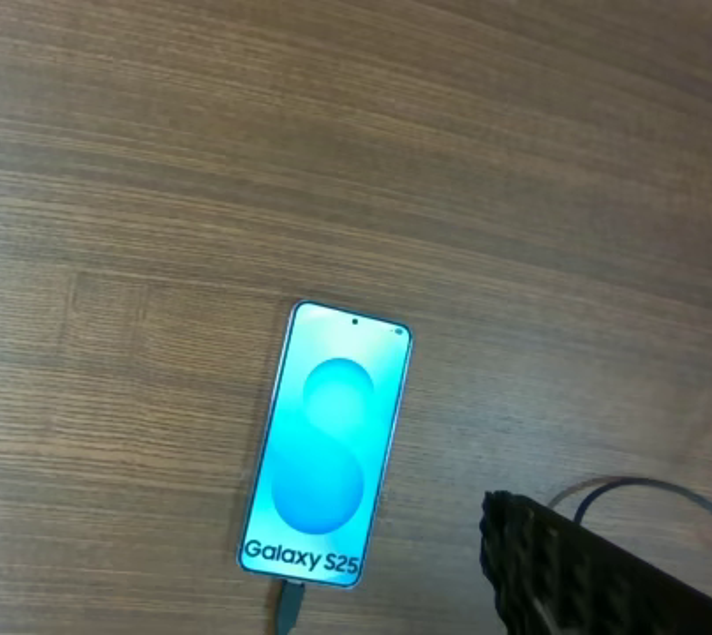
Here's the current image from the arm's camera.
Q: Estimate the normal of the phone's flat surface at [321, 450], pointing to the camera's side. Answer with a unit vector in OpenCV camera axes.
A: [0.37, -0.03, -0.93]
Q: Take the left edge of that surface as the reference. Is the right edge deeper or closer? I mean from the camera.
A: Deeper.
